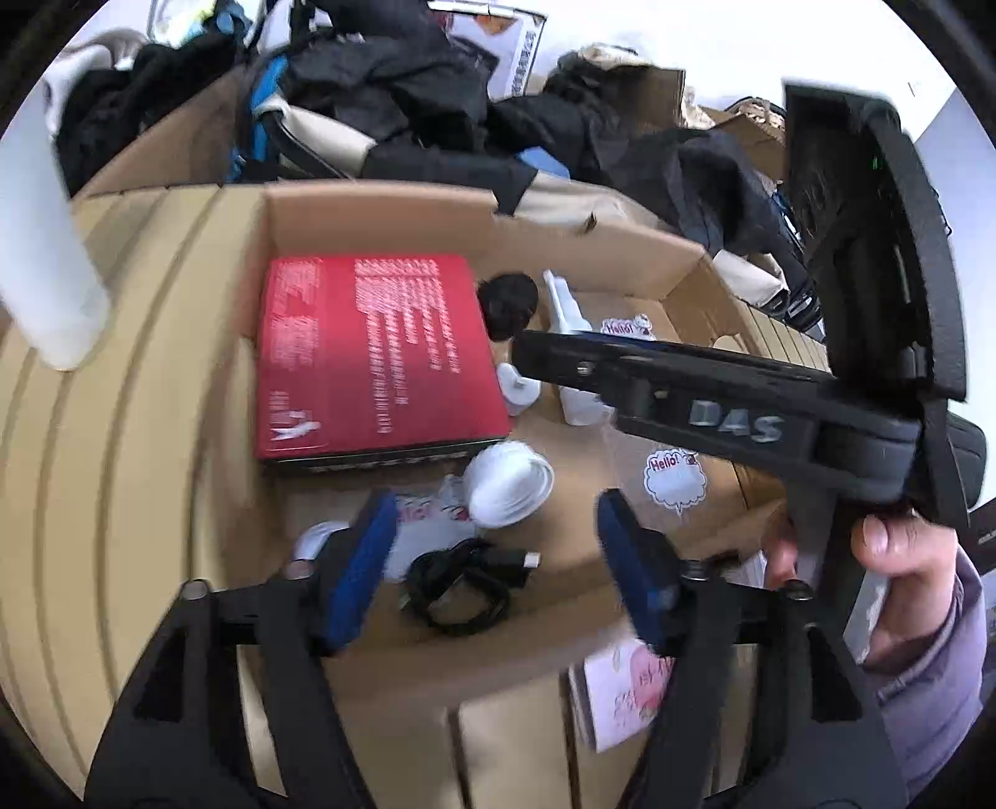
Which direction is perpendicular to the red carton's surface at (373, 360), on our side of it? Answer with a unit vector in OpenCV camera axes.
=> x=0.35, y=-0.41, z=-0.85
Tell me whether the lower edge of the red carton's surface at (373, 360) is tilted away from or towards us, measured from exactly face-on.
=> towards
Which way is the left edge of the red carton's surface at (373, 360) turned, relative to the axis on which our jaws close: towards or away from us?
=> towards
